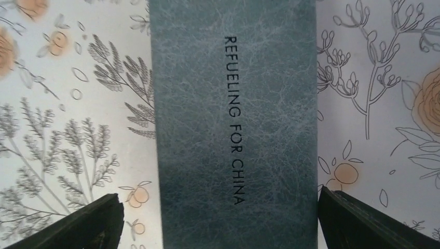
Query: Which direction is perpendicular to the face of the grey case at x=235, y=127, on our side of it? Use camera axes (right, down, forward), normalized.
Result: [-0.06, 0.06, -1.00]
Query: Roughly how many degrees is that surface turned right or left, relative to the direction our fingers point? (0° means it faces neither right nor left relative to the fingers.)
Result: left by 1°
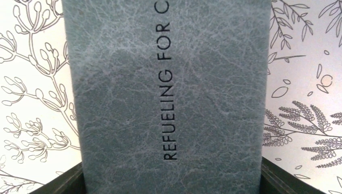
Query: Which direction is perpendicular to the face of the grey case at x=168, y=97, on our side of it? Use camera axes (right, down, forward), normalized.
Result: [-0.03, 0.21, -0.98]
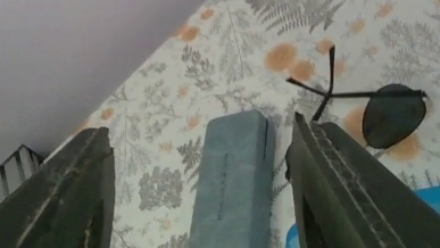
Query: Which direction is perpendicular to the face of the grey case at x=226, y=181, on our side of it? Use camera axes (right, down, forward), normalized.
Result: [-0.52, -0.50, -0.69]
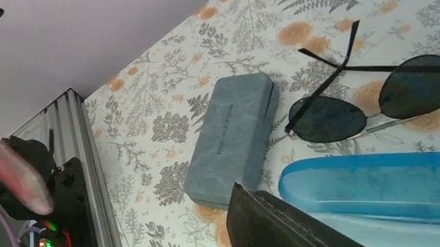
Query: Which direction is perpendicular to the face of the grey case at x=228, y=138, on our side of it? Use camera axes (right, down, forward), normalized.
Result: [-0.44, -0.55, -0.71]
